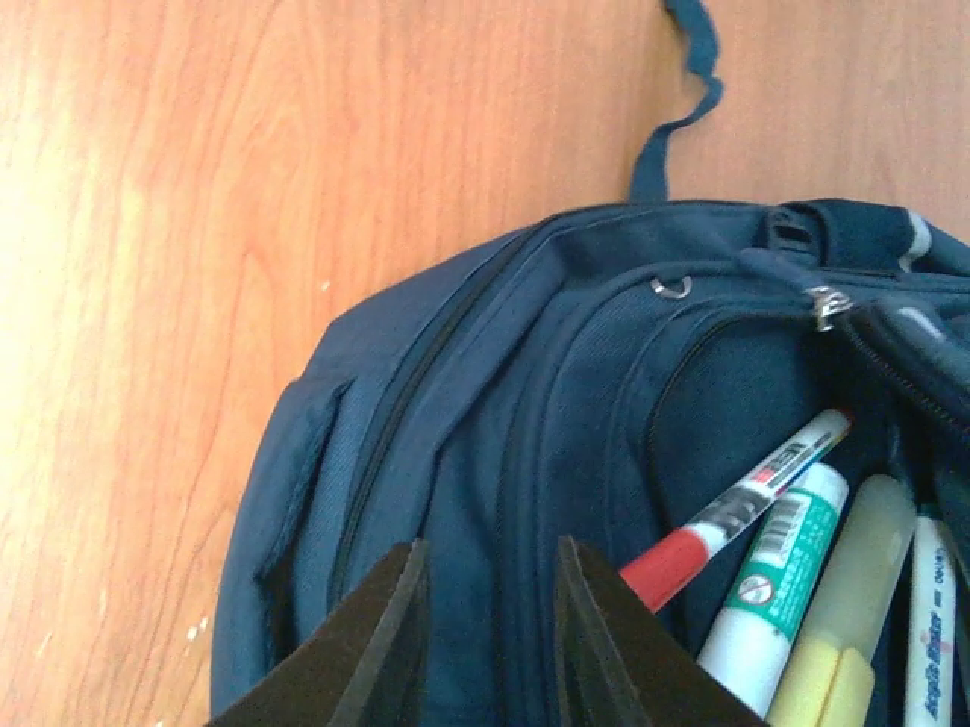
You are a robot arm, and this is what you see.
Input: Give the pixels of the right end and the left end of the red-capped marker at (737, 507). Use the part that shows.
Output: (842, 413) and (637, 596)
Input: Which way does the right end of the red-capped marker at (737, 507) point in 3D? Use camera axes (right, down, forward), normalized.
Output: x=0.75, y=-0.31, z=0.58
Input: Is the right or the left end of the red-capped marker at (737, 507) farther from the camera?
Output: right
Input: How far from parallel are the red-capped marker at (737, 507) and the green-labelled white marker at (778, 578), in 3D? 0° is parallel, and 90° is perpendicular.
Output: 24 degrees
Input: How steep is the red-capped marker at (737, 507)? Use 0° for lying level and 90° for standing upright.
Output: 12 degrees
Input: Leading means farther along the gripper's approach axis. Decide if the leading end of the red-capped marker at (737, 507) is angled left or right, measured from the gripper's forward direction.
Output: right
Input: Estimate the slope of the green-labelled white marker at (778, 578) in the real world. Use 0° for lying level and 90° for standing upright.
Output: 11 degrees
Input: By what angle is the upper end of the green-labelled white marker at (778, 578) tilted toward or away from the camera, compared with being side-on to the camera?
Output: 27 degrees away
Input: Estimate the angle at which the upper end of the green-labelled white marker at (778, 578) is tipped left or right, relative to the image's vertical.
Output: 22 degrees right
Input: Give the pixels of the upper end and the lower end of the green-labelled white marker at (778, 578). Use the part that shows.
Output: (824, 464) and (729, 697)
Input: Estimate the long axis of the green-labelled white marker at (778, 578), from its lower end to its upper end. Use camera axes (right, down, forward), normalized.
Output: x=0.57, y=-0.67, z=0.47
